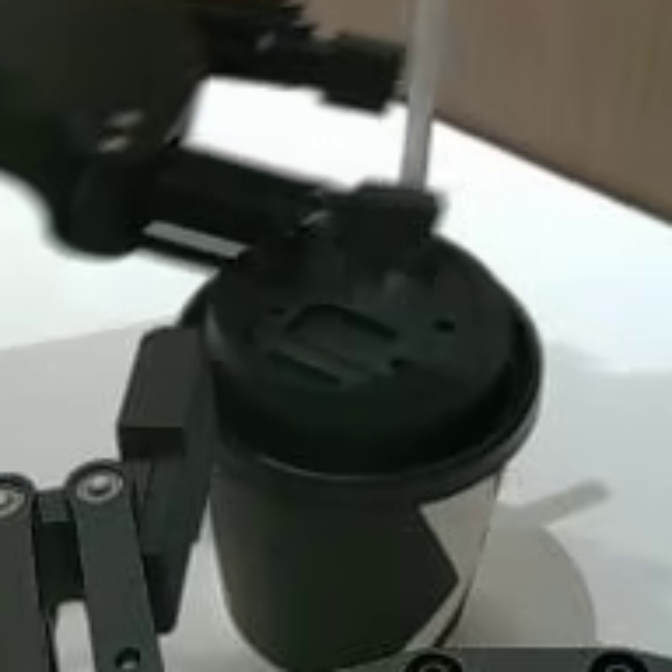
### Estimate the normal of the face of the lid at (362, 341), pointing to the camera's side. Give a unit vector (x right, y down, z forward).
x=0.14, y=-0.61, z=-0.78

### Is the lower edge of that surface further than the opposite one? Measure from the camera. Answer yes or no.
No

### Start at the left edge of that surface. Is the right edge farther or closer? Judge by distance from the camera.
Farther

